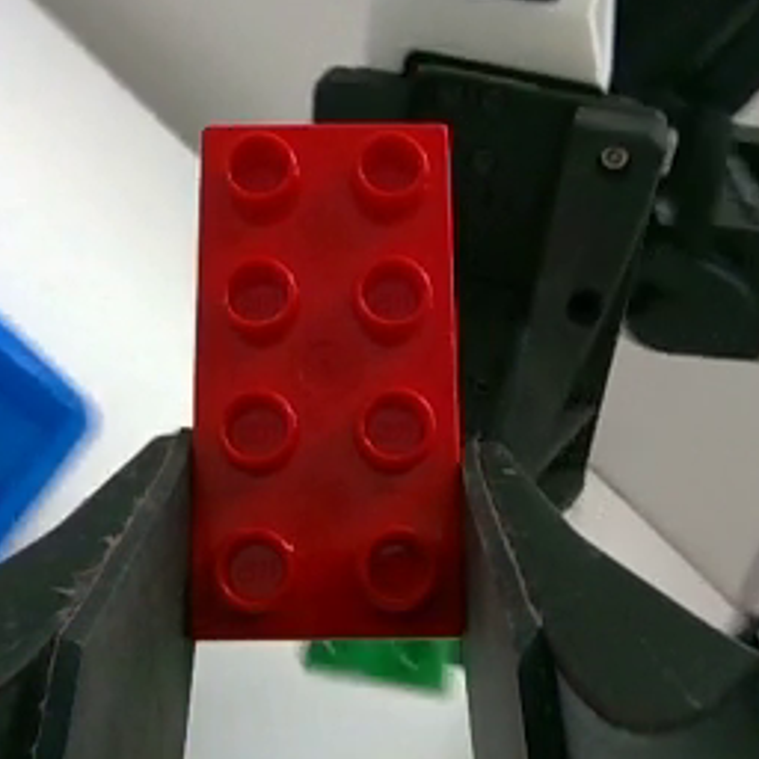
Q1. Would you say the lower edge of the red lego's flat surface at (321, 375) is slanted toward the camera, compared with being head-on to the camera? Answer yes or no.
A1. yes

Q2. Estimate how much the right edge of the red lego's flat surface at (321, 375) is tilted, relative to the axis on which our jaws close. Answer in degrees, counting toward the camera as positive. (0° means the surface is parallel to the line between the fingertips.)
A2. -1

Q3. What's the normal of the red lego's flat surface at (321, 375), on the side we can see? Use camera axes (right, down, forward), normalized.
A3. x=0.01, y=-0.18, z=-0.98

